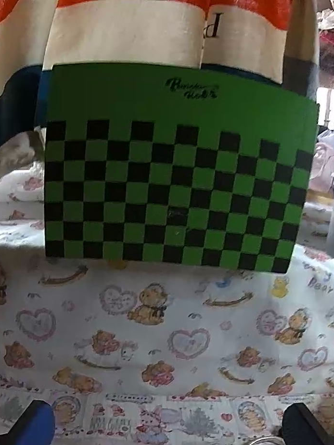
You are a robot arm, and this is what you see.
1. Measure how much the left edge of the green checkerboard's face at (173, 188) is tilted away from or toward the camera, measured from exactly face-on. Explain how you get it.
Normal (right, down, forward): [0.07, 0.24, -0.97]
Result: toward by 5 degrees
